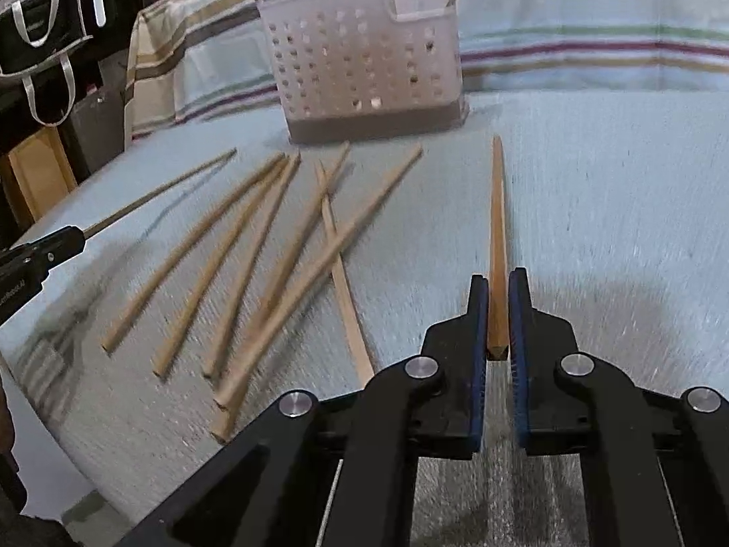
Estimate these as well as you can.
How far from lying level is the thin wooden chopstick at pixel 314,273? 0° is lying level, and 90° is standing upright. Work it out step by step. Ends: upper 421,147; lower 216,403
Axis, lower to upper (right, down, forward): x=0.46, y=-0.65, z=0.60
Up: x=-0.27, y=-0.73, z=-0.63
Result: 1 deg
